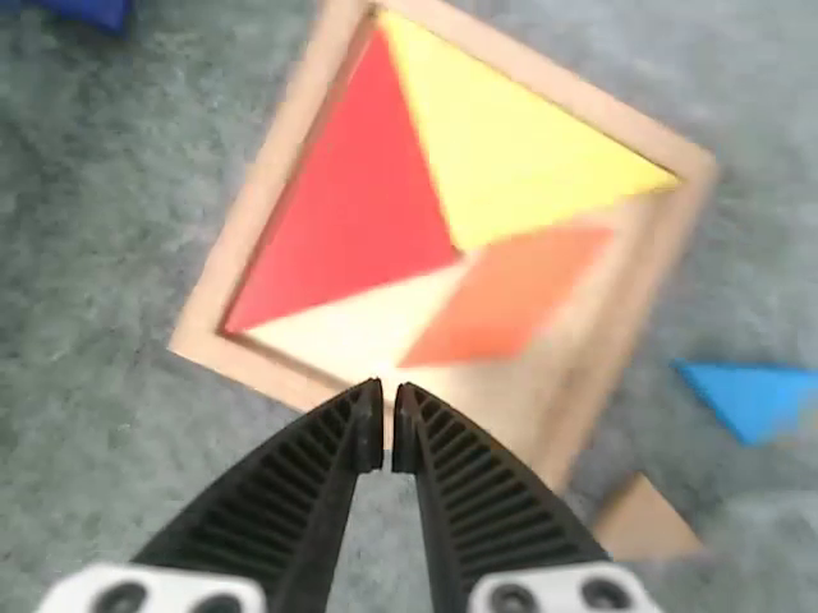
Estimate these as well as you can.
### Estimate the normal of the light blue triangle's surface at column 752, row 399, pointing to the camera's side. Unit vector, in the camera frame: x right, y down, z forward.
(0.05, 0.07, -1.00)

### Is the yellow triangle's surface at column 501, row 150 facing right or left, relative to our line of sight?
right

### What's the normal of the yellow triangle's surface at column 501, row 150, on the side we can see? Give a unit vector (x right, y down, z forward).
(0.08, 0.06, -0.99)

